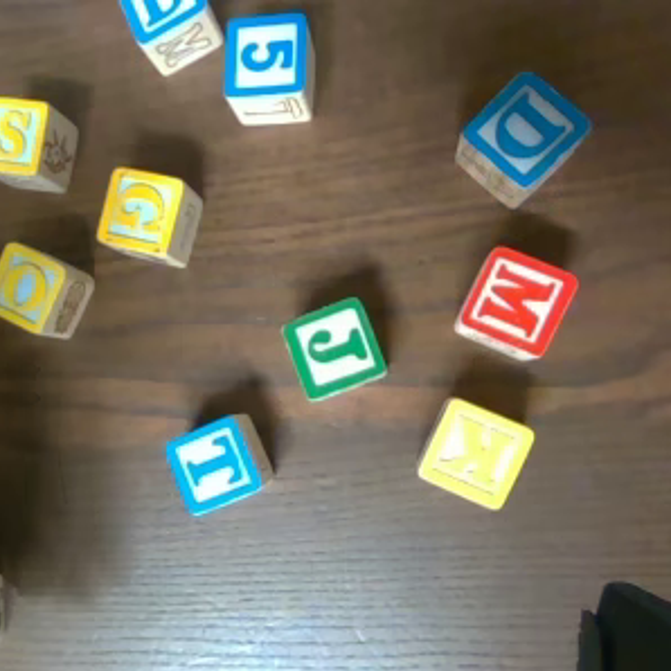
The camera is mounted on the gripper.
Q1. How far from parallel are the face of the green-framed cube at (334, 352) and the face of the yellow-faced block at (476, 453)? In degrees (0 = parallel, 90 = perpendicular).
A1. 2 degrees

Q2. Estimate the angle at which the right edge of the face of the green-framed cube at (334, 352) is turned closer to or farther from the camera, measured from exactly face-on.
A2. closer to the camera by 6 degrees

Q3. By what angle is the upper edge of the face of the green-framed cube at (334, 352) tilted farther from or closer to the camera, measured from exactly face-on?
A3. farther from the camera by 3 degrees

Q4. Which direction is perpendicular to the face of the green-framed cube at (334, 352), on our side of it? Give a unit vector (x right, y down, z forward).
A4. (-0.10, -0.08, -0.99)

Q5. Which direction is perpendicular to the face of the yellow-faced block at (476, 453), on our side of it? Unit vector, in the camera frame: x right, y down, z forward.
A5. (-0.12, -0.07, -0.99)

